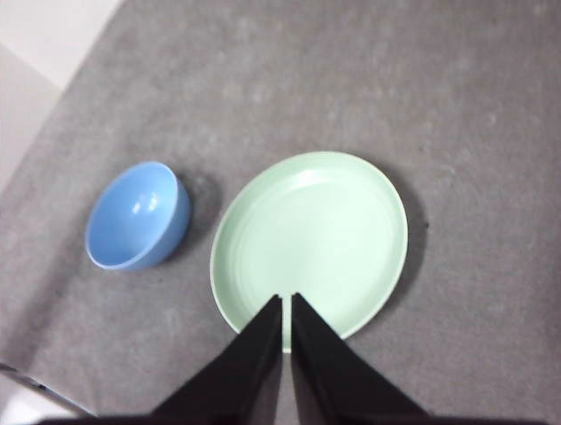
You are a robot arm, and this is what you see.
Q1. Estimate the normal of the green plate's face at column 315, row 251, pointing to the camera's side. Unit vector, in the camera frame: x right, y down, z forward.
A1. (-0.43, -0.43, -0.79)

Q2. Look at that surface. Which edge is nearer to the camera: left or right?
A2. the right edge

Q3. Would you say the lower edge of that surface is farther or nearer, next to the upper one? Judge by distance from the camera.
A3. nearer

